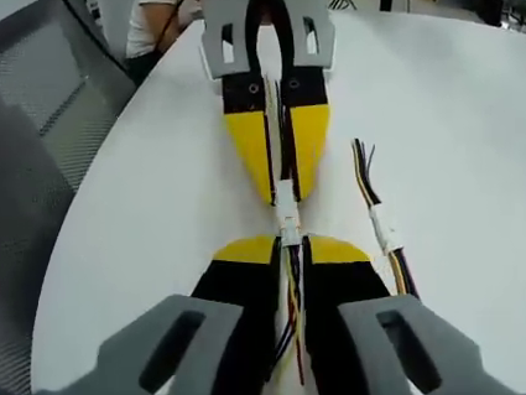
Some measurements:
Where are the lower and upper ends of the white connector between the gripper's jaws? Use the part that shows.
(292, 246) and (282, 180)

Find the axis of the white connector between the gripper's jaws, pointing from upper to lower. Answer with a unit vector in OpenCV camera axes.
[0.14, 0.99, -0.07]

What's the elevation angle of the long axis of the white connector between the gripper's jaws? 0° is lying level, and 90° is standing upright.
32 deg

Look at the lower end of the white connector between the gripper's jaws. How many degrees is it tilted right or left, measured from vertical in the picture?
Right by 9 deg

